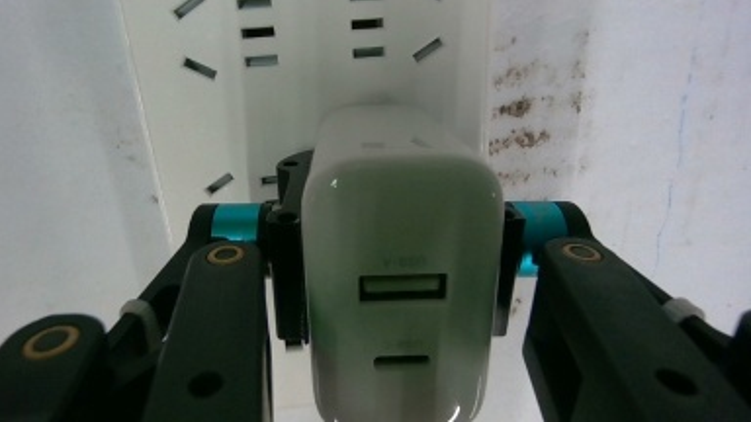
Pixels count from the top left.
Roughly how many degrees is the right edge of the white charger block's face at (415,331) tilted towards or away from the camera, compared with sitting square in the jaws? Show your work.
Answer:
Normal (right, down, forward): [0.11, 0.33, -0.94]
Line between the fingertips: [1.00, 0.00, 0.10]
Result: 1° away
